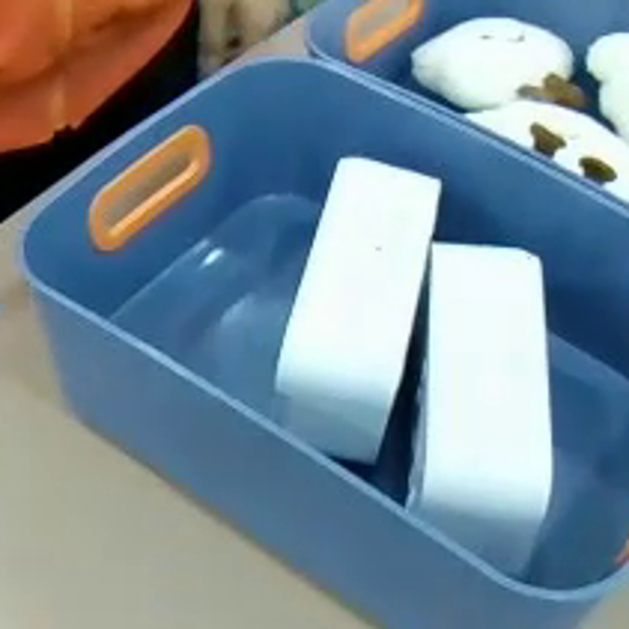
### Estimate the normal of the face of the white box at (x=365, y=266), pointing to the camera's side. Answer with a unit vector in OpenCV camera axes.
(0.08, -0.66, -0.74)

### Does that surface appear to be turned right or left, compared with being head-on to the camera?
Right.

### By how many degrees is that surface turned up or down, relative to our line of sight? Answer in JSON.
{"direction": "up", "degrees": 44}

